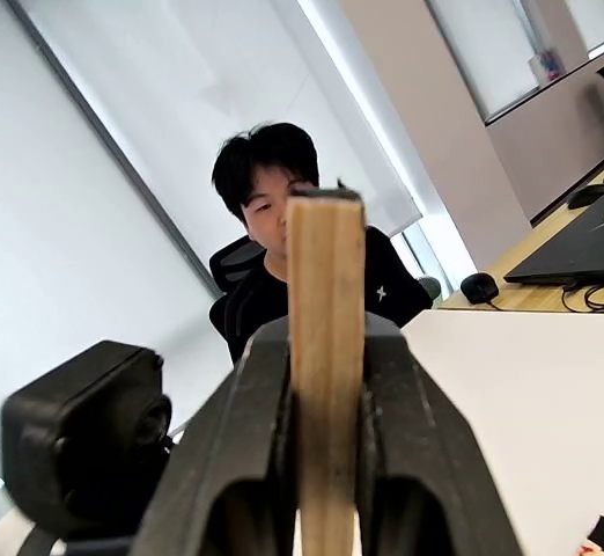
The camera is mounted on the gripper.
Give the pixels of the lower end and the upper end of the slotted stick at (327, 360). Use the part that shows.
(324, 555) and (329, 197)

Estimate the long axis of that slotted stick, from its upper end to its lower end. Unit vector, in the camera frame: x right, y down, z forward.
(0.00, 0.98, 0.18)

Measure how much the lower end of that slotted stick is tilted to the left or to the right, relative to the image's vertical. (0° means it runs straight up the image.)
1 deg left

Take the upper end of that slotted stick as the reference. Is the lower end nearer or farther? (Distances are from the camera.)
farther

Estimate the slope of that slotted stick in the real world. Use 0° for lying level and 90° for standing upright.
59 deg

